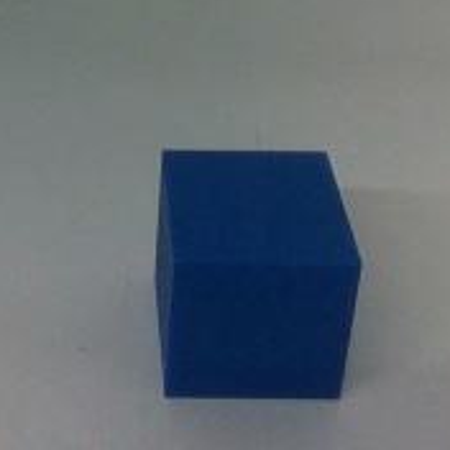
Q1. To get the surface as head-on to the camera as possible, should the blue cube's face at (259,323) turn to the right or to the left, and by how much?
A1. turn it left by 9 degrees

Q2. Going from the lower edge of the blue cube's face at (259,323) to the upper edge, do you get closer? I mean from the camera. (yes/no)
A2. yes

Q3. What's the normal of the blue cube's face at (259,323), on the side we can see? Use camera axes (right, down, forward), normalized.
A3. x=0.10, y=0.65, z=-0.75

